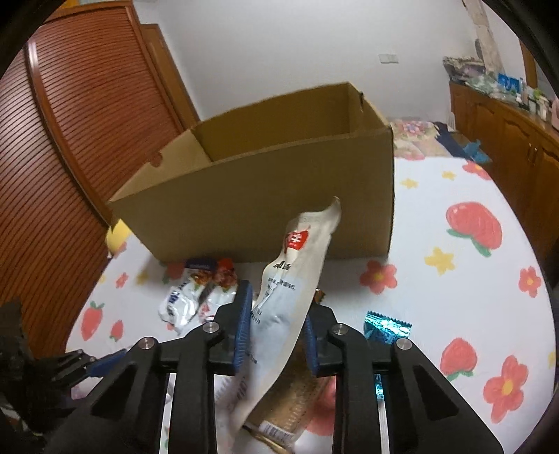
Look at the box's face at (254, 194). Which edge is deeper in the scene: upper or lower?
Lower.
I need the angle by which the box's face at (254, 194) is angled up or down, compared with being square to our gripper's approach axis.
34° down.
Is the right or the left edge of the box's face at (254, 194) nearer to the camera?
Right.
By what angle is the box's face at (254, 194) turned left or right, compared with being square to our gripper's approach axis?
14° left.
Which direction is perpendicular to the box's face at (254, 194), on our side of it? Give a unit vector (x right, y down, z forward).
(-0.18, 0.72, -0.67)
